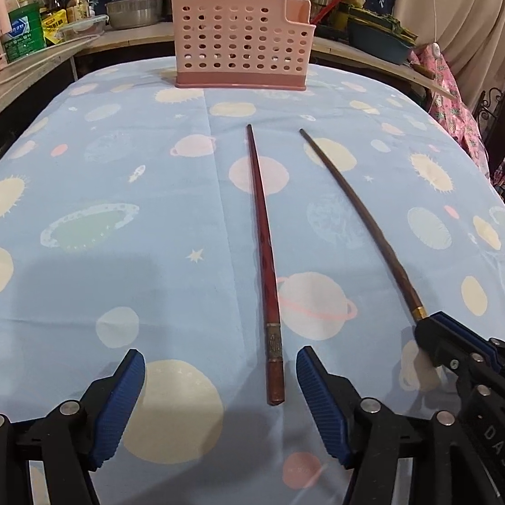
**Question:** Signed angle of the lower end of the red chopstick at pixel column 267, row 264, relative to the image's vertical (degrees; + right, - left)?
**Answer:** 6

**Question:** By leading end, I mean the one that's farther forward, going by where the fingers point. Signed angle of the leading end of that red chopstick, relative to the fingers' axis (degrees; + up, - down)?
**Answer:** 43

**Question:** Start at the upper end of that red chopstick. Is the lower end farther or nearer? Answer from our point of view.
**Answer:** Nearer

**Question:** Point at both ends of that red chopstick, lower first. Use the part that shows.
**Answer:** column 276, row 405 and column 248, row 124

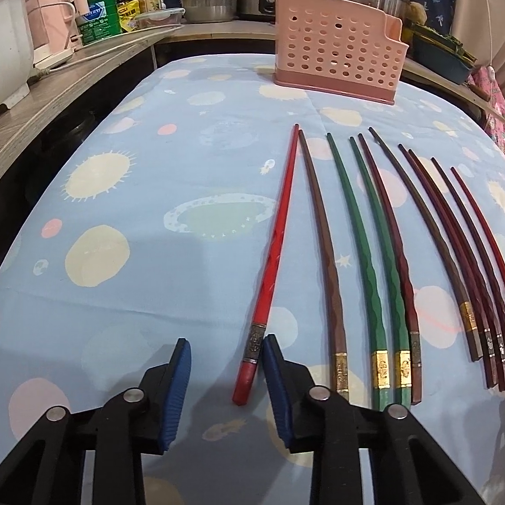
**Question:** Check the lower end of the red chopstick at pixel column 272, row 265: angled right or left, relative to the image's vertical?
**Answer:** Left

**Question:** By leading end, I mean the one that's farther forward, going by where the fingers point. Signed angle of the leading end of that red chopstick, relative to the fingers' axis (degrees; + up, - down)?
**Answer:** 46

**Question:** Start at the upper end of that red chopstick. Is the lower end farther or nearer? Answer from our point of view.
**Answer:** Nearer

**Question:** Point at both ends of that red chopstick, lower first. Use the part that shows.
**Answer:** column 238, row 405 and column 296, row 124

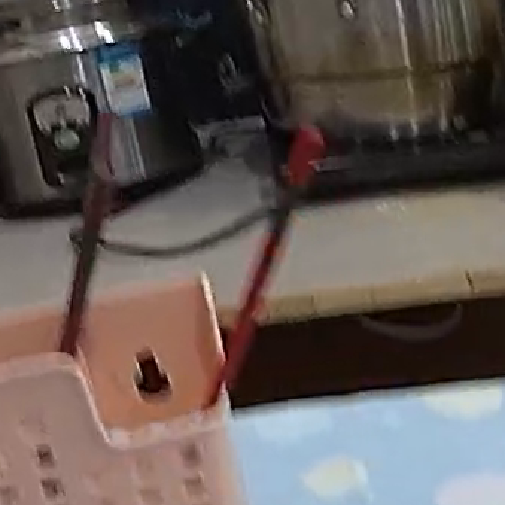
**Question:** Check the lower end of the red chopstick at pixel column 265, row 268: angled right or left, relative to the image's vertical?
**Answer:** Left

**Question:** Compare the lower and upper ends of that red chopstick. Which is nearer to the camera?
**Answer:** Upper

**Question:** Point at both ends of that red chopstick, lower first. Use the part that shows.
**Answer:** column 216, row 410 and column 312, row 126

